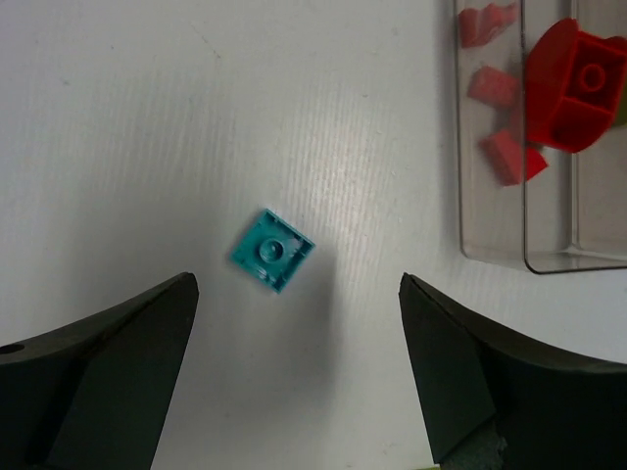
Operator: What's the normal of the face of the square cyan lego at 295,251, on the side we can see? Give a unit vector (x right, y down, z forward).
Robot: [0.07, 0.00, -1.00]
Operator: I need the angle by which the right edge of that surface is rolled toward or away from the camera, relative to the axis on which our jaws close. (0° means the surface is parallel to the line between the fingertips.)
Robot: away from the camera by 4°
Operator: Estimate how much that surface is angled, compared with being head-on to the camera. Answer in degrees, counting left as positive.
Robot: -1
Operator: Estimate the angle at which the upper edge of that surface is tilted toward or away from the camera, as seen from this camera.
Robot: toward the camera by 3°
